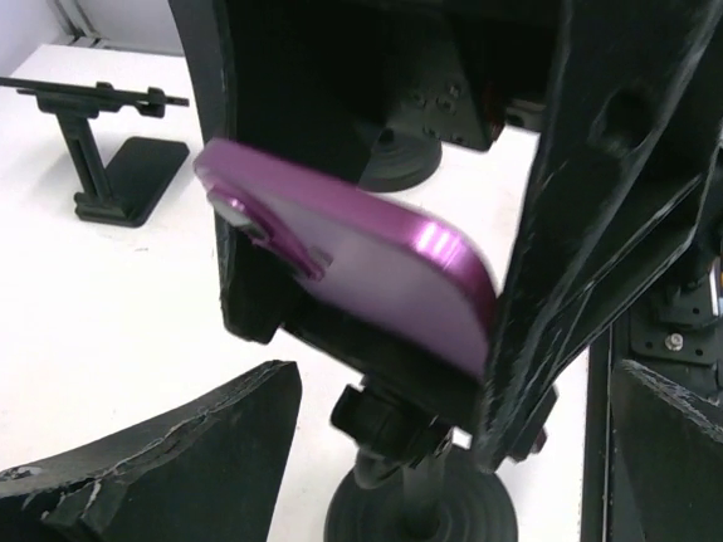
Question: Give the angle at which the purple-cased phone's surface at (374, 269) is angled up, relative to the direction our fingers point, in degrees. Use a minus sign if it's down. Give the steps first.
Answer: Normal (right, down, forward): x=-0.54, y=0.78, z=-0.32
Fingers: x=0.12, y=-0.72, z=0.68
Result: -16

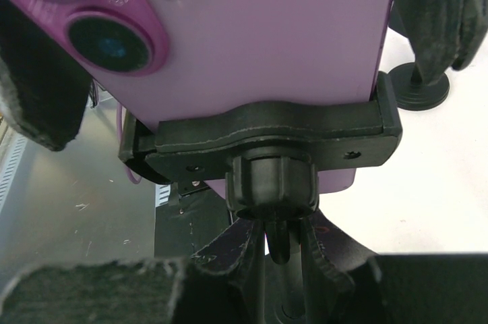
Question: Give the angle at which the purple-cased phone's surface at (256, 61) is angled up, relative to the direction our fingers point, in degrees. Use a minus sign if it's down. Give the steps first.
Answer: Normal (right, down, forward): x=-0.03, y=0.85, z=-0.52
Fingers: x=0.09, y=-0.77, z=0.64
Result: -9

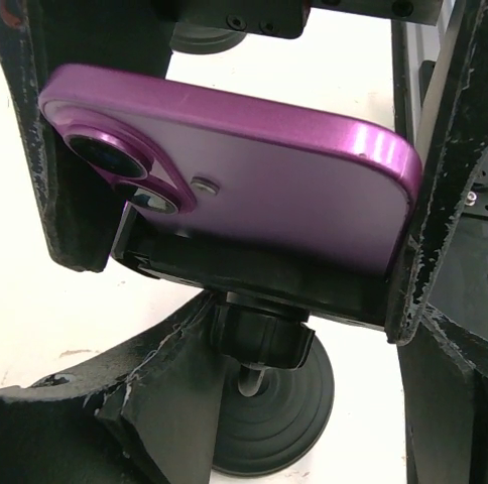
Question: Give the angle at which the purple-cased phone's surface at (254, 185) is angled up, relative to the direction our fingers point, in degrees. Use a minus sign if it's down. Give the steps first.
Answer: Normal (right, down, forward): x=-0.31, y=0.87, z=-0.38
Fingers: x=0.12, y=-0.76, z=0.64
Result: -14

